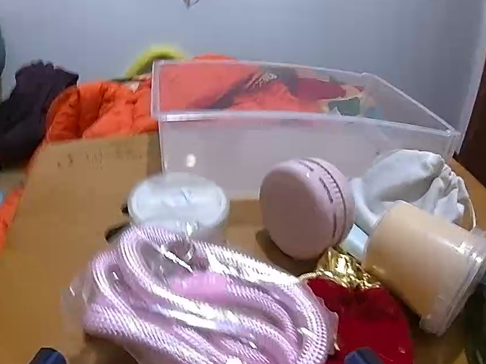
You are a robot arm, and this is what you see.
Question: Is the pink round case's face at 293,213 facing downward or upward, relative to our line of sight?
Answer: downward

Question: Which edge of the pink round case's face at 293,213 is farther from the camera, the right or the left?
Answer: the left edge

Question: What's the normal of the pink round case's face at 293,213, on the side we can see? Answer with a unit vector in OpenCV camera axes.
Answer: x=-0.76, y=0.22, z=-0.62

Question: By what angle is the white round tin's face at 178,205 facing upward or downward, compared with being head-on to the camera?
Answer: 52 degrees upward

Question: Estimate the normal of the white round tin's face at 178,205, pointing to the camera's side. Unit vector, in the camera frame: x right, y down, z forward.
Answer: x=0.13, y=-0.82, z=-0.55

